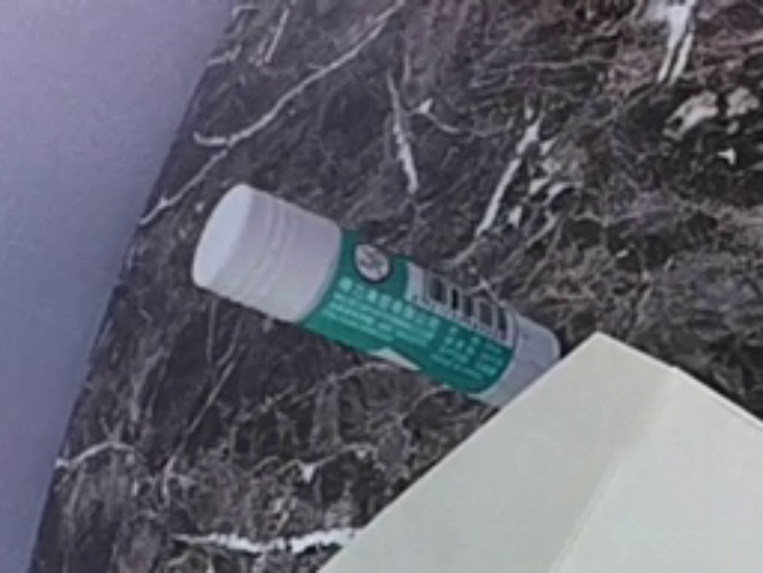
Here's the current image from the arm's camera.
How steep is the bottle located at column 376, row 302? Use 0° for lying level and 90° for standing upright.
89°
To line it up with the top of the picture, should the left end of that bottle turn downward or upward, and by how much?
Turn it down by 24°
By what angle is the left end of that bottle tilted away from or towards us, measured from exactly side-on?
Towards by 28°
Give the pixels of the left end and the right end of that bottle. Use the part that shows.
column 203, row 230 and column 546, row 380
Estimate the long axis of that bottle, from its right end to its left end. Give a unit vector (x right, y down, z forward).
(-0.81, -0.38, -0.45)
